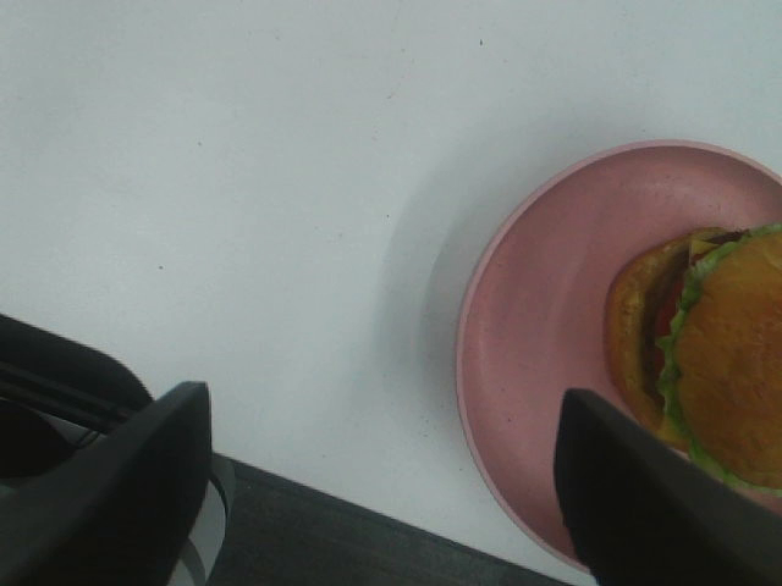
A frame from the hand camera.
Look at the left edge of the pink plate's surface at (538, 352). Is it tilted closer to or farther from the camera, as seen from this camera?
closer
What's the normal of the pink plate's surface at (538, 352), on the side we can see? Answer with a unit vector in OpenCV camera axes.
x=0.17, y=0.02, z=-0.98
